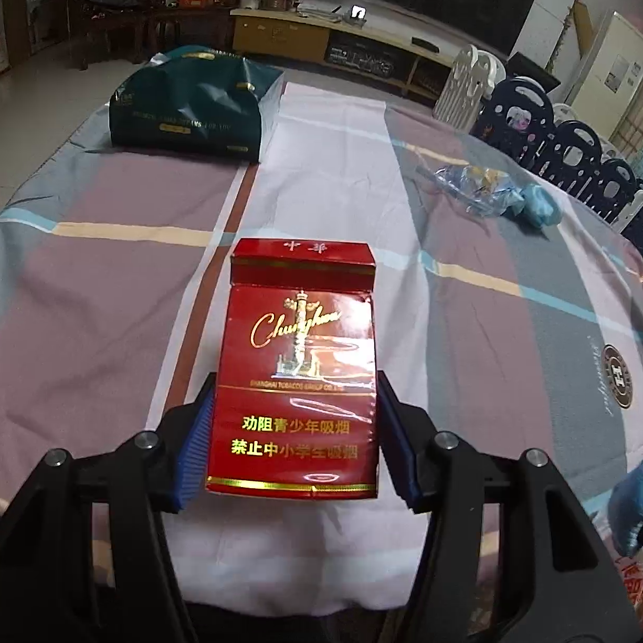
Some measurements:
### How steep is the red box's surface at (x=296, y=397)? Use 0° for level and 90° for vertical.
8°

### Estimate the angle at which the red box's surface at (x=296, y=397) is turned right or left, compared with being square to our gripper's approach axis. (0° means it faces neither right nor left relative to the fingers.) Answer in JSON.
{"direction": "right", "degrees": 3}

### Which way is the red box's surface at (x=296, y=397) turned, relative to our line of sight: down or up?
Up

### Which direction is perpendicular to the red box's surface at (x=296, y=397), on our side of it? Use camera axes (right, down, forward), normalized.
x=0.12, y=-0.42, z=-0.90

